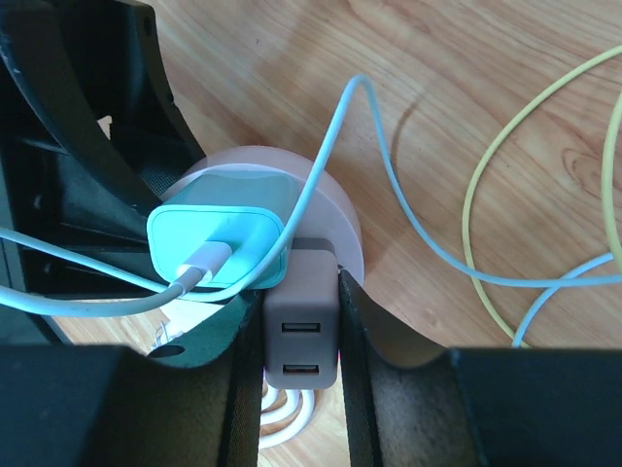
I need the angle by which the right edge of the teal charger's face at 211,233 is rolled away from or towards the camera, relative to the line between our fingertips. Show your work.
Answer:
Normal (right, down, forward): x=-0.08, y=0.36, z=-0.93
Line between the fingertips: x=1.00, y=0.00, z=0.01
Result: Towards the camera by 5 degrees
